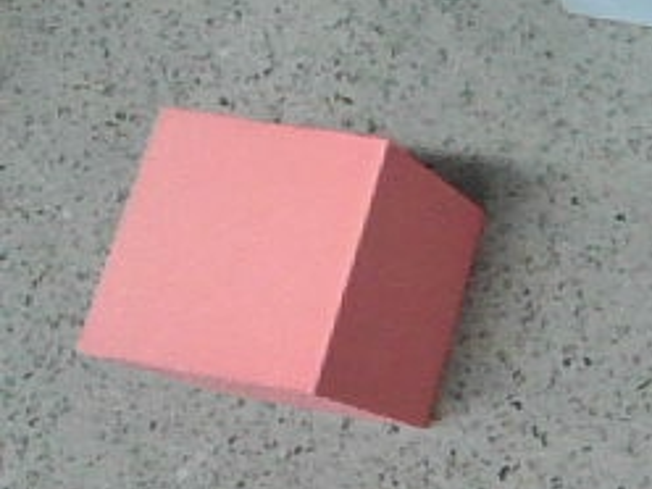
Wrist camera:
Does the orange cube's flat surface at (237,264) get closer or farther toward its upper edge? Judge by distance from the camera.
farther
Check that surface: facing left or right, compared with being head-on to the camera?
left
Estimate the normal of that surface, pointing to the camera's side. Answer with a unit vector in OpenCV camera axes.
x=-0.46, y=-0.26, z=-0.85
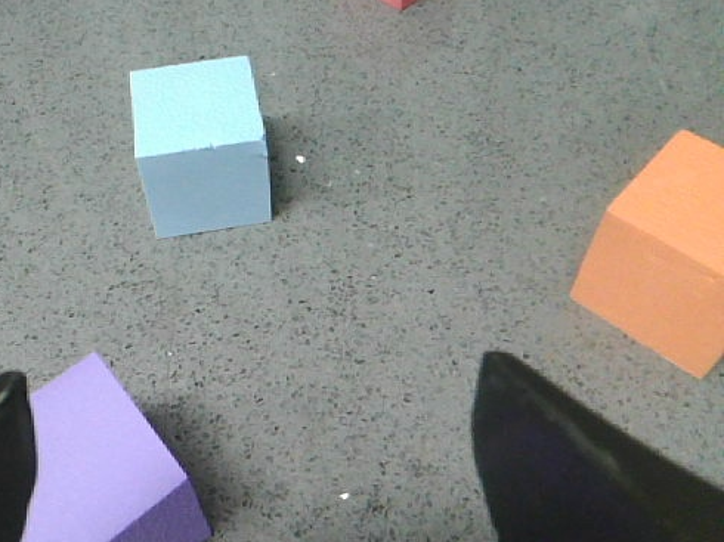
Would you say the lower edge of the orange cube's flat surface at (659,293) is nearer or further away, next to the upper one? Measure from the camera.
further away
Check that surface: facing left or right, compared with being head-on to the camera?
left
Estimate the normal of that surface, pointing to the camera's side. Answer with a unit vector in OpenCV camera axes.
x=-0.66, y=0.61, z=-0.43
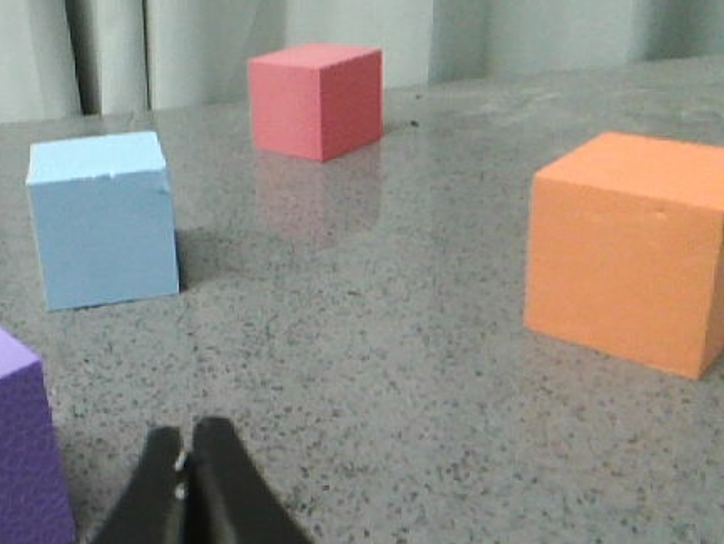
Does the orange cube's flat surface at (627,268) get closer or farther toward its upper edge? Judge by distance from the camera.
closer
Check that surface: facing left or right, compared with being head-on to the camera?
left
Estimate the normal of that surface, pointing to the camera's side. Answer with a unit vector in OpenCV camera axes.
x=-0.59, y=0.37, z=-0.71
